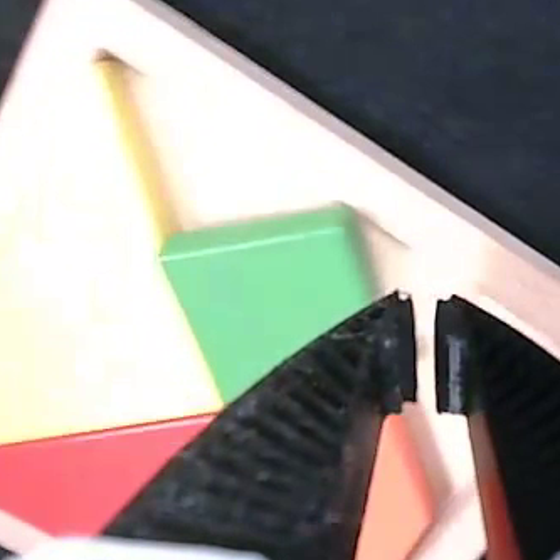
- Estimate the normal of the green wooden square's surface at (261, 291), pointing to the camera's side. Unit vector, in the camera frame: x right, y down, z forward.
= (-0.25, 0.42, -0.87)
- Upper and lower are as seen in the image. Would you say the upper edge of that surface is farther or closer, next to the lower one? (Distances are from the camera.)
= closer
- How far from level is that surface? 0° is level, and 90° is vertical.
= 3°
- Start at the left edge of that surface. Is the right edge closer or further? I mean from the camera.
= closer
